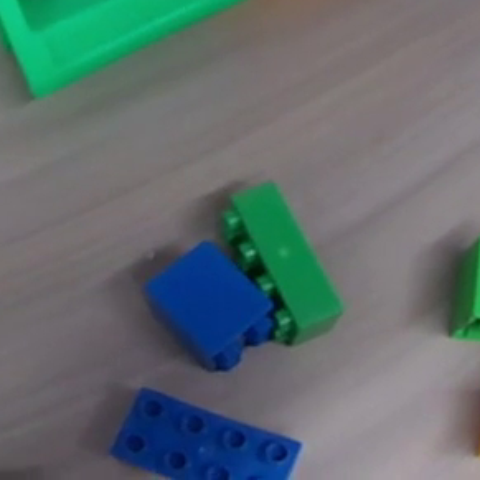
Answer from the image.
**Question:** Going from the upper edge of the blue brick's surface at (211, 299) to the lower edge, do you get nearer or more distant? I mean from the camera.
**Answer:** nearer

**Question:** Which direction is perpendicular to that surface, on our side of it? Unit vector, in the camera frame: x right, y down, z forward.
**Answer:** [0.03, -0.37, -0.93]

